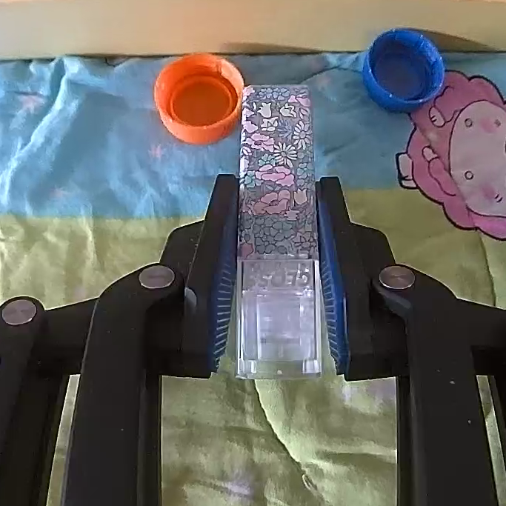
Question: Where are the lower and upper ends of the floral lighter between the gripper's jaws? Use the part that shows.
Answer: (280, 378) and (276, 86)

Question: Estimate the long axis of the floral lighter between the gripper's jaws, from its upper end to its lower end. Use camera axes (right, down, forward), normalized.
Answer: [-0.01, 0.98, -0.19]

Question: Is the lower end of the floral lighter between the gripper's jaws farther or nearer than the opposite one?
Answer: nearer

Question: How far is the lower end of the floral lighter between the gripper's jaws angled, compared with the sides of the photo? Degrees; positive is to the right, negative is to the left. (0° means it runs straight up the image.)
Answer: 1

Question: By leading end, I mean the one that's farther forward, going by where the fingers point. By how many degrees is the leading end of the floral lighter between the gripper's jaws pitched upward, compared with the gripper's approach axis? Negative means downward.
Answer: 41

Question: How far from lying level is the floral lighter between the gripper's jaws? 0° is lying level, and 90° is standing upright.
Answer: 4 degrees

